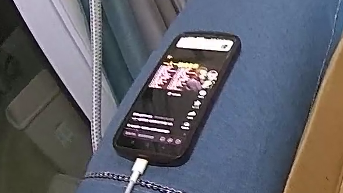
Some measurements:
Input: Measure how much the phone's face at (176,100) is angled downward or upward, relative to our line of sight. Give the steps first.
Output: Normal (right, down, forward): (-0.27, -0.70, -0.66)
Result: up by 46°
